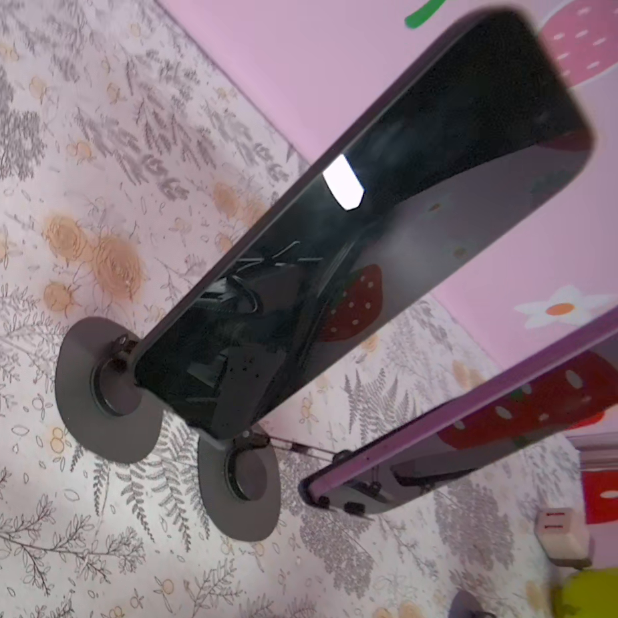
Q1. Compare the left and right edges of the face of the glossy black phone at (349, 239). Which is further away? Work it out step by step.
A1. Normal (right, down, forward): (0.47, 0.44, -0.77)
Result: right

